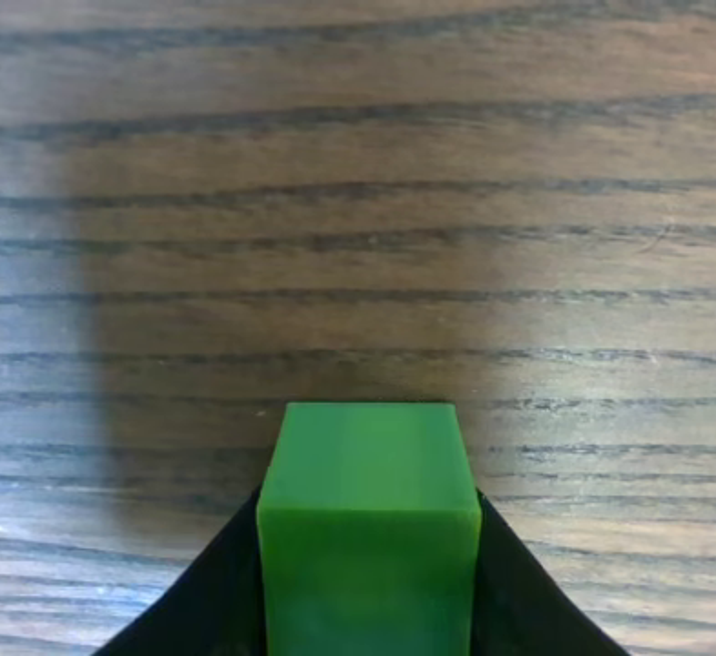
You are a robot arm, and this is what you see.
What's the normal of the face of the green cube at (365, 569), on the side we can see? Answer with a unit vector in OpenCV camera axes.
x=-0.01, y=0.29, z=-0.96

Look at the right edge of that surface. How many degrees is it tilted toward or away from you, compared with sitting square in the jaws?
away from me by 5°

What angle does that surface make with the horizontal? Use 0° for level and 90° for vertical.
1°

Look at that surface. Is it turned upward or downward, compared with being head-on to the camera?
downward

